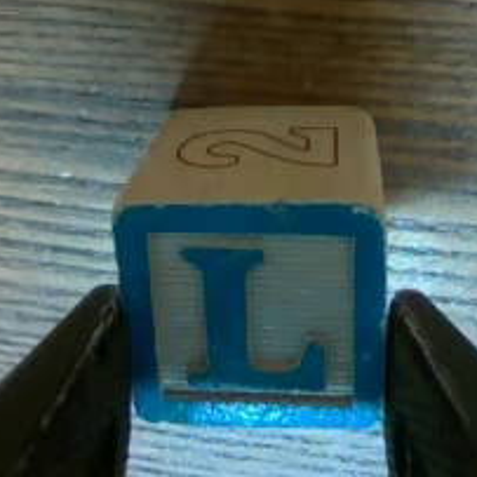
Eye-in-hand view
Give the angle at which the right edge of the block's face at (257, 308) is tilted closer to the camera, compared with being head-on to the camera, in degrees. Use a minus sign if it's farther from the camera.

7

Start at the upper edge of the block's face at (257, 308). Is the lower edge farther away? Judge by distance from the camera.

Yes

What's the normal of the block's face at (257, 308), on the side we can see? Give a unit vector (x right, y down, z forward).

(-0.13, 0.42, -0.90)

